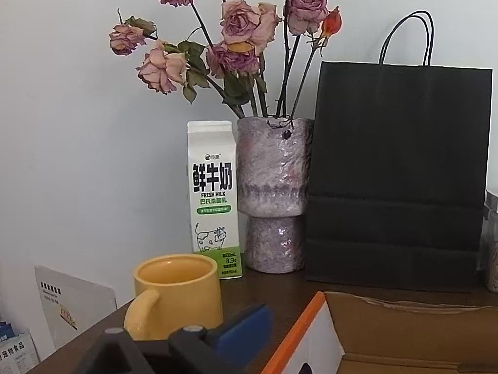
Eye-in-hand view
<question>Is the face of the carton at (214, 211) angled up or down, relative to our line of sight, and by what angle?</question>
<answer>9 degrees down</answer>
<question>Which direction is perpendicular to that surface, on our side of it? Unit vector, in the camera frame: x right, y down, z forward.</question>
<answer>[0.22, 0.10, -0.97]</answer>
